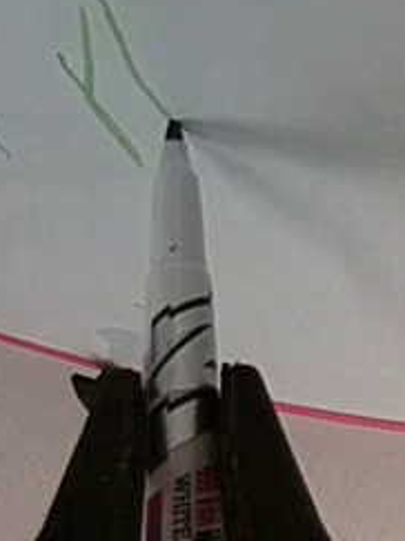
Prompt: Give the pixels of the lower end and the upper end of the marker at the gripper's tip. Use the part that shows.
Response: column 182, row 540 and column 180, row 121

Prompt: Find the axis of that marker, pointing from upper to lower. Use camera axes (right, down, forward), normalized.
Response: [0.03, 0.63, -0.77]

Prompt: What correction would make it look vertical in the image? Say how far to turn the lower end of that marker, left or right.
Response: 0 deg

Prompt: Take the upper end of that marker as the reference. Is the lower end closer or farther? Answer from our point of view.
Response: closer

